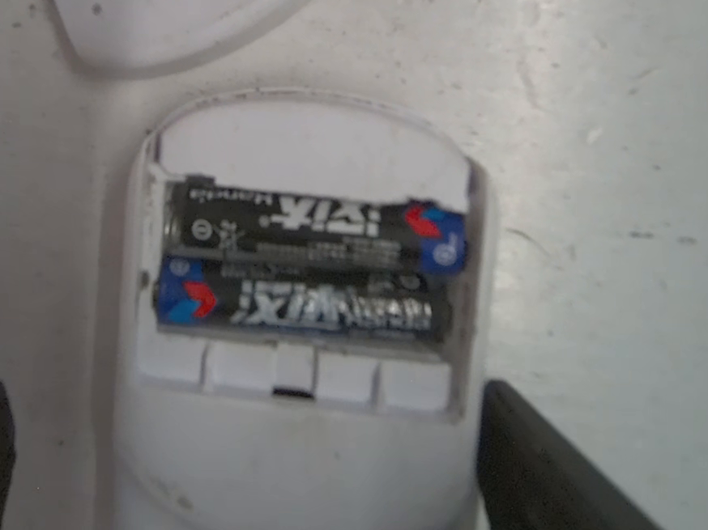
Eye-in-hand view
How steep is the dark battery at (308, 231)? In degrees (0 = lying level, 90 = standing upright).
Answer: 1 deg
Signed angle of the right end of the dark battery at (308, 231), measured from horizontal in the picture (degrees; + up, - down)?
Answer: -4
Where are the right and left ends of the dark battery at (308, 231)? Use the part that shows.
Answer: (466, 243) and (165, 220)
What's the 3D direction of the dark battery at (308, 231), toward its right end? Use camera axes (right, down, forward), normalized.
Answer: [0.99, 0.03, 0.17]
